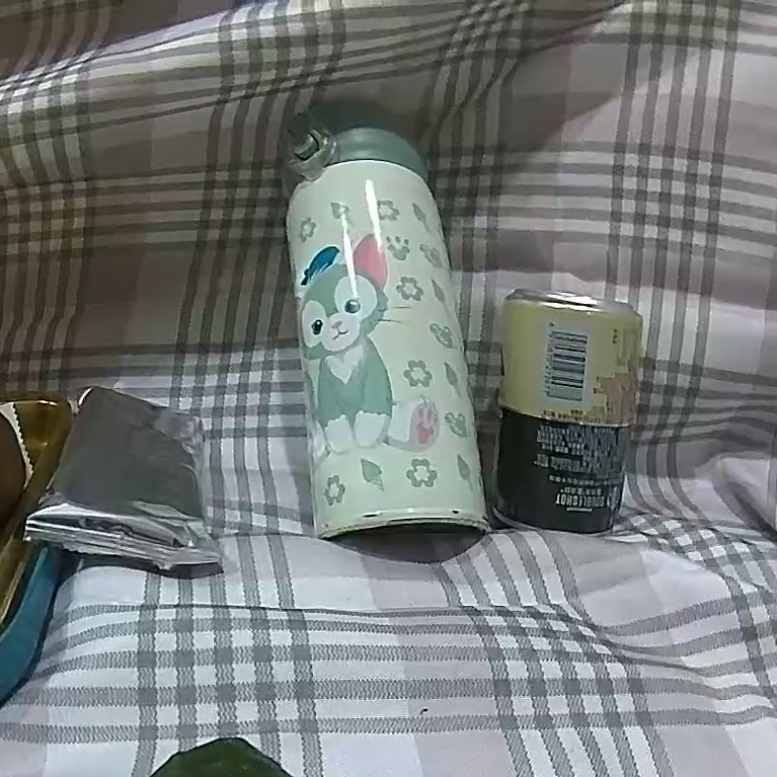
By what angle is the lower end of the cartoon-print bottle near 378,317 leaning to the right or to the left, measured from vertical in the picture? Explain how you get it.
Ends: lower 404,537; upper 341,102
Result: 8° to the right
